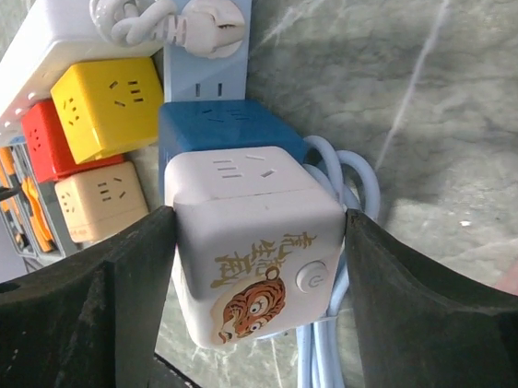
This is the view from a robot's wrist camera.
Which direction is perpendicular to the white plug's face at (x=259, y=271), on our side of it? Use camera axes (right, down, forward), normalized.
x=0.31, y=0.46, z=-0.83
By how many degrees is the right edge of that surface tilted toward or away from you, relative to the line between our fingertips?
21 degrees away.
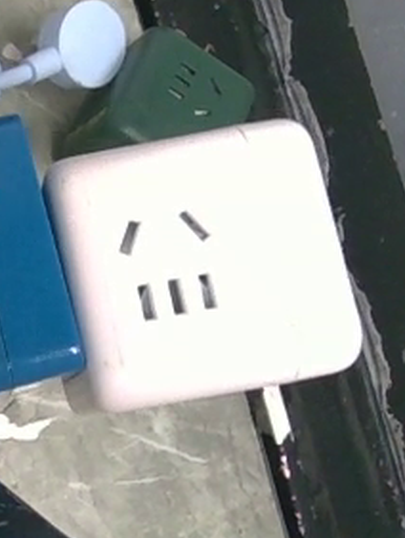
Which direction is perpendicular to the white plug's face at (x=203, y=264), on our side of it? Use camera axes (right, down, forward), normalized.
x=0.28, y=-0.13, z=-0.95
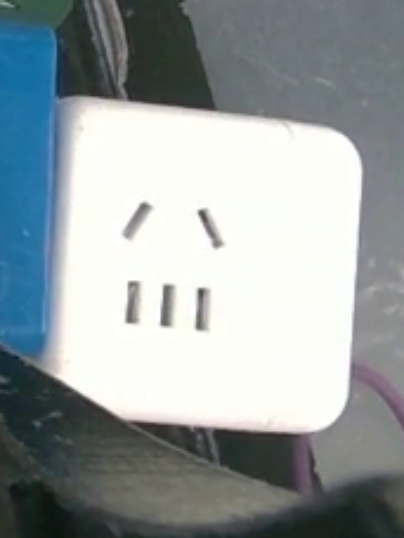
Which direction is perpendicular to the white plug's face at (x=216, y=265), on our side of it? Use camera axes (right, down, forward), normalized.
x=0.44, y=0.07, z=-0.90
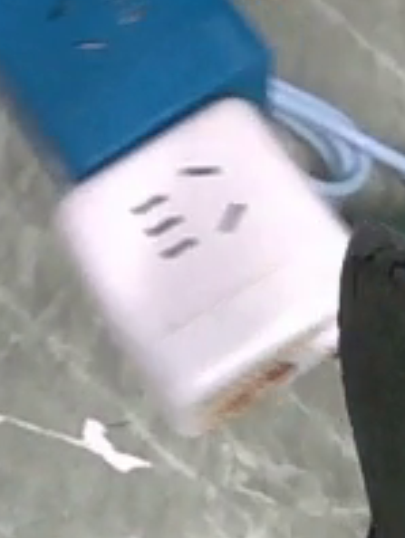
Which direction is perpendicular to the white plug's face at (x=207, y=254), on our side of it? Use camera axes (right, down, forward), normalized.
x=-0.03, y=-0.26, z=-0.97
